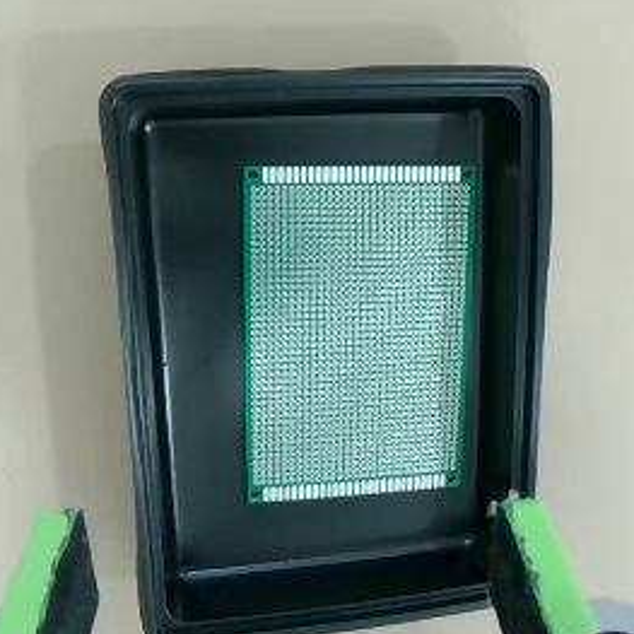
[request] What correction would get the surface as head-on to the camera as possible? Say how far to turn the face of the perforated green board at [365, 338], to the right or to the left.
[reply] turn it left by 14°
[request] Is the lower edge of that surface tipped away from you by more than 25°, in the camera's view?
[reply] no
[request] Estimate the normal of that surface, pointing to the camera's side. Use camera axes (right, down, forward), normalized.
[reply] (0.18, 0.26, -0.95)
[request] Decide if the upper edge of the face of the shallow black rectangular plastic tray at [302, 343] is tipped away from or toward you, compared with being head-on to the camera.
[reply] toward
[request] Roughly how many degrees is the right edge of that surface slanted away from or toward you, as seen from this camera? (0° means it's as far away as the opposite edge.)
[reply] away by 10°
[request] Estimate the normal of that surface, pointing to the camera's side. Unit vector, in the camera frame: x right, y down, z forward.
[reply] (0.18, 0.26, -0.95)
